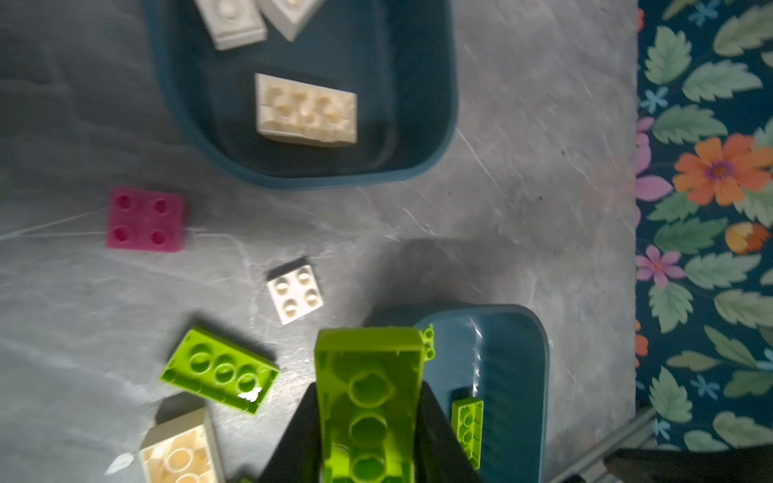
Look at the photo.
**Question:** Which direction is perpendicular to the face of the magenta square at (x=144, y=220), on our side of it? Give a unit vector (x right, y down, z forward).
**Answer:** x=0.40, y=0.04, z=-0.91

